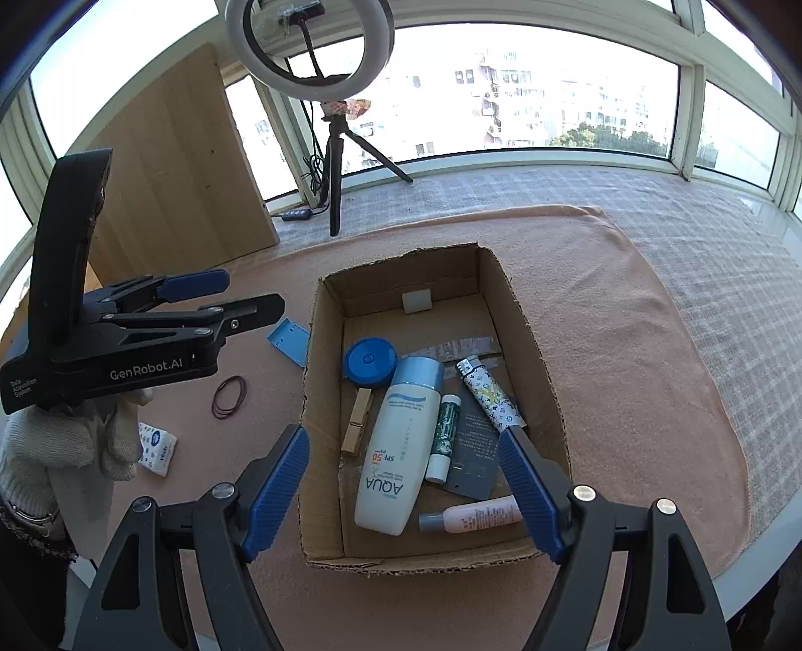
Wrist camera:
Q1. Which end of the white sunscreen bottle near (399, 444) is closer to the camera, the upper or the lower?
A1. Lower

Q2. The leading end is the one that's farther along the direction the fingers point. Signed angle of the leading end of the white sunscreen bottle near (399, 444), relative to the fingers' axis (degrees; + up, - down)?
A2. 40

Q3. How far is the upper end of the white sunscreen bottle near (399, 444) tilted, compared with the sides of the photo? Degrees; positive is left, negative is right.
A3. -14

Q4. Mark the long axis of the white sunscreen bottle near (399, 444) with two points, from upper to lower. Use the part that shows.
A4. (420, 355) and (377, 532)

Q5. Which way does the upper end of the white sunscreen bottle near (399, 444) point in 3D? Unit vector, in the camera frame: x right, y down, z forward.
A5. [0.22, -0.76, 0.61]

